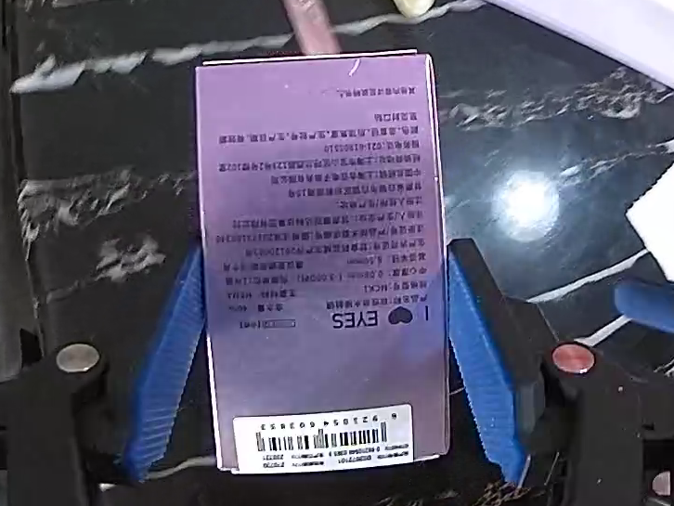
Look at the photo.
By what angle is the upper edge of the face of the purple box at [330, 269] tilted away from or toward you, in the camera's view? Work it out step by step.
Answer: Normal (right, down, forward): (0.08, 0.08, -0.99)
Result: 7° toward me
